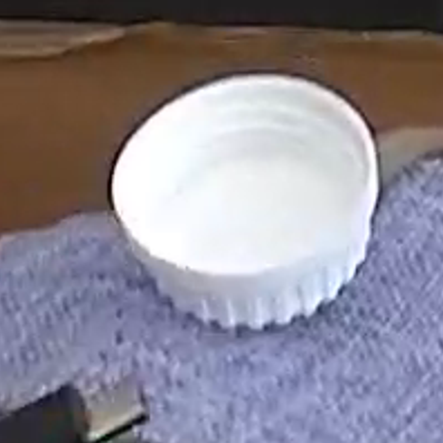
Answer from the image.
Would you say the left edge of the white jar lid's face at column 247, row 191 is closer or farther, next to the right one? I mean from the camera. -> farther
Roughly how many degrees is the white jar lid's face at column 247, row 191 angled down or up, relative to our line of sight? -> 40° up
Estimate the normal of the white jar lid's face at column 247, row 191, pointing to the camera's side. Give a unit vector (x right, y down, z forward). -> [-0.16, -0.62, -0.77]
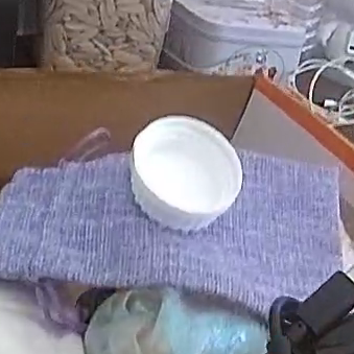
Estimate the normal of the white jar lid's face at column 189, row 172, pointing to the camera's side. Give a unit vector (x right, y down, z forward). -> [0.30, -0.56, -0.78]
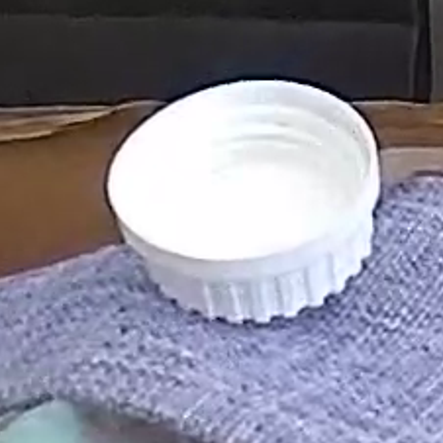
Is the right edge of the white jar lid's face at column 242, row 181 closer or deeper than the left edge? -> closer
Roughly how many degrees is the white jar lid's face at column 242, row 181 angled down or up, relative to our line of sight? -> 47° up
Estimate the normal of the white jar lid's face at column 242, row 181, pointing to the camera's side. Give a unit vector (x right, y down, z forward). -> [-0.18, -0.71, -0.68]
